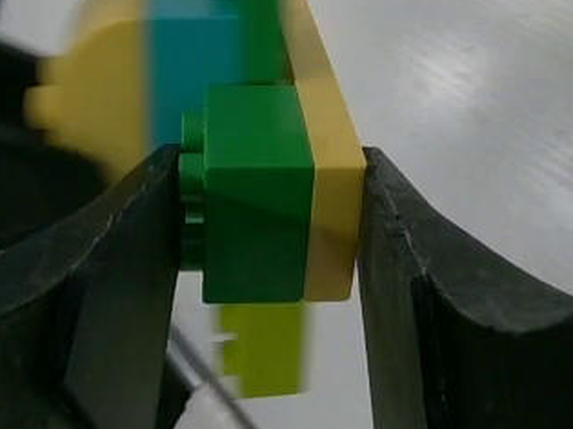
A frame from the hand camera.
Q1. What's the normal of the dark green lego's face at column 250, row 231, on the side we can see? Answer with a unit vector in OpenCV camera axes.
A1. [0.05, 0.60, -0.80]

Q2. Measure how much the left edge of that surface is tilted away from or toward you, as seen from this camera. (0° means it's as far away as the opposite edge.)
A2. 0 deg

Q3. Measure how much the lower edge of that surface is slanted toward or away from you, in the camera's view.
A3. 38 deg away from me

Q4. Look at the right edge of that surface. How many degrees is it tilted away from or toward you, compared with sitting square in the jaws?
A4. 4 deg away from me

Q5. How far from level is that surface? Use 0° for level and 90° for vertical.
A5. 50 deg

